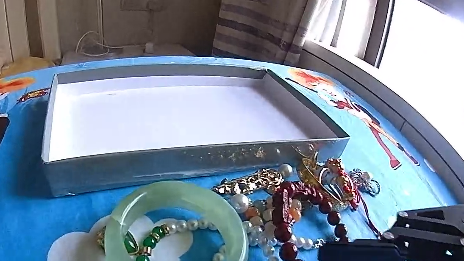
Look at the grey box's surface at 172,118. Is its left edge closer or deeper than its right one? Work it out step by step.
Normal (right, down, forward): x=0.26, y=-0.82, z=-0.51
Result: Closer.
